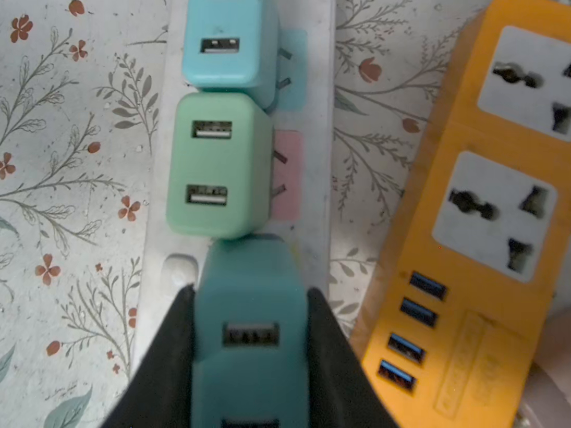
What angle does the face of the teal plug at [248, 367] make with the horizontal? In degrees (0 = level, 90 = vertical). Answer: 11°
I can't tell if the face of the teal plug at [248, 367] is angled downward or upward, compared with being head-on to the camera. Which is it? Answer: down
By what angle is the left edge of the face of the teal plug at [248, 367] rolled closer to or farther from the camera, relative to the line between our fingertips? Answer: 0°
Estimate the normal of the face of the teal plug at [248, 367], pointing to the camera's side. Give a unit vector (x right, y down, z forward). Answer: x=0.08, y=0.14, z=-0.99
